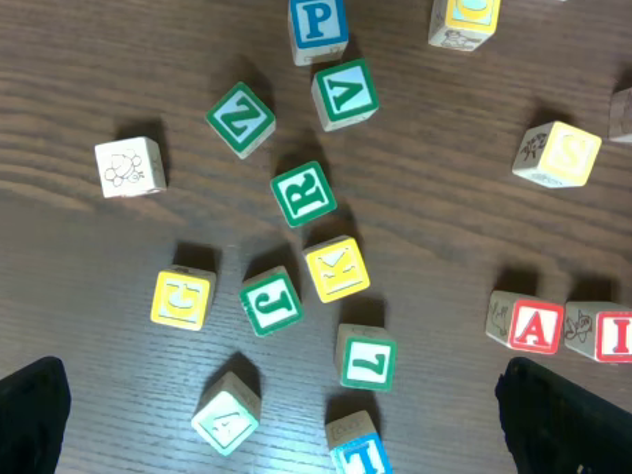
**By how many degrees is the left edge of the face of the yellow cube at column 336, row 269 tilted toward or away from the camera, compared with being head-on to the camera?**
Toward the camera by 8 degrees

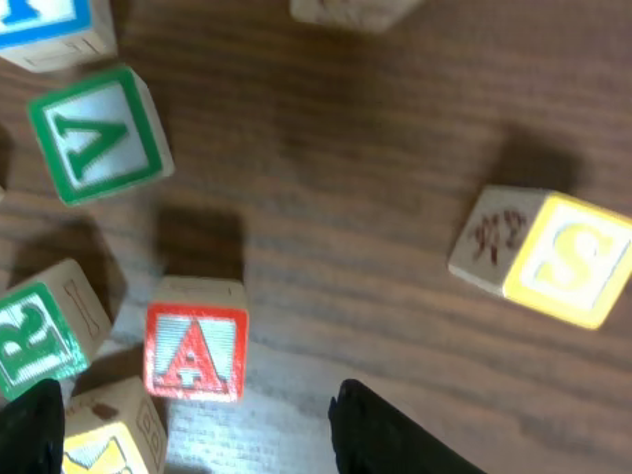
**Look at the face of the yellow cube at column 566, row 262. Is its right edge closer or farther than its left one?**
Farther

